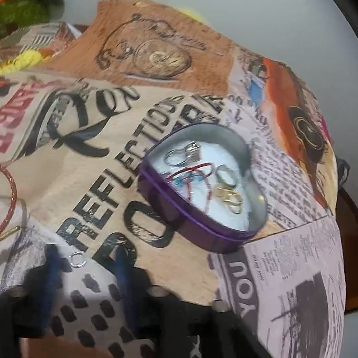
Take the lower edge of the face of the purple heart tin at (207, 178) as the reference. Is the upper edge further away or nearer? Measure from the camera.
further away
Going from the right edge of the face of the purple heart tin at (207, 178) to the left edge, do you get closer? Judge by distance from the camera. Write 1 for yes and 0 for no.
1
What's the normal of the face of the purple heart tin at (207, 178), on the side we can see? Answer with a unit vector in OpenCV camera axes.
[0.36, -0.58, -0.73]
